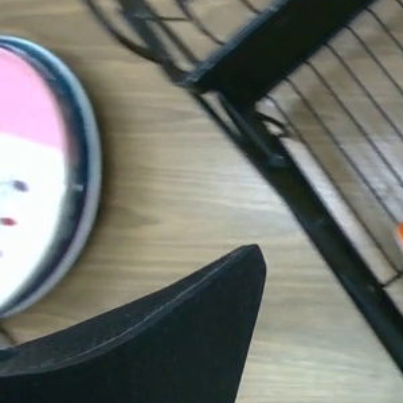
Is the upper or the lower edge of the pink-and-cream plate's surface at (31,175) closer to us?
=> the lower edge
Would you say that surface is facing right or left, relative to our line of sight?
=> left
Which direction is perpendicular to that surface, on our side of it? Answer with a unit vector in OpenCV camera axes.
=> [-0.62, -0.10, -0.78]
